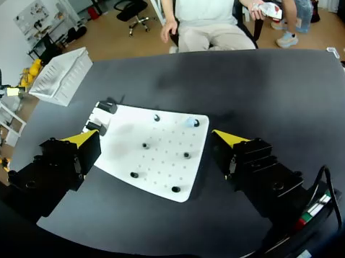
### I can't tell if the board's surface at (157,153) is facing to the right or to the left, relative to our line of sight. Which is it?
to the left

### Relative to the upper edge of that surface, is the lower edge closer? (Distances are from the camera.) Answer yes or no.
yes

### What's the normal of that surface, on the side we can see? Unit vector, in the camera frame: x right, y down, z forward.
x=-0.30, y=-0.38, z=-0.87

